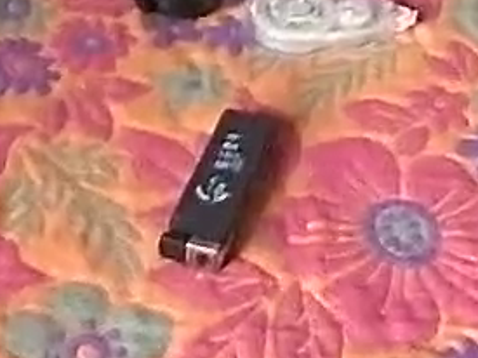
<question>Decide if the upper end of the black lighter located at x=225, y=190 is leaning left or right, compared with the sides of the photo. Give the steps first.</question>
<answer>Ends: upper x=263, y=111; lower x=187, y=269
Result: Right</answer>
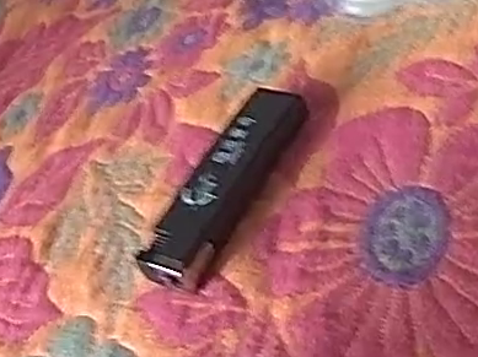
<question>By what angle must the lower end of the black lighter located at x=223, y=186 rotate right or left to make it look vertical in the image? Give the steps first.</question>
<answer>Ends: lower x=158, y=286; upper x=293, y=89
Result: Turn it 34 degrees right</answer>
